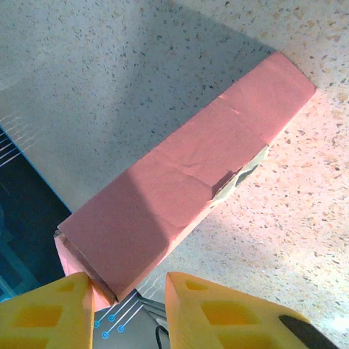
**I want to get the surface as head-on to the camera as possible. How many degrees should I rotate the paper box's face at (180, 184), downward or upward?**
Turn it 24° down.

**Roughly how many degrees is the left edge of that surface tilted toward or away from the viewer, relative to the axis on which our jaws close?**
7° toward.

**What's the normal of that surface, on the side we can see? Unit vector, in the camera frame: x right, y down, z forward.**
[0.26, -0.43, -0.87]

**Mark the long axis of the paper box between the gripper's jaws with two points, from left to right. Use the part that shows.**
(74, 283) and (296, 66)

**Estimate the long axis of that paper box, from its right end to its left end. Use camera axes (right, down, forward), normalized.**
[-0.63, 0.61, -0.49]

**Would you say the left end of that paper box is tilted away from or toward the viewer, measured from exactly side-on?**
Toward.

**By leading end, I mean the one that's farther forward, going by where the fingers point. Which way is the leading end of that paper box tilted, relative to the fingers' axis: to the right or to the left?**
Right.

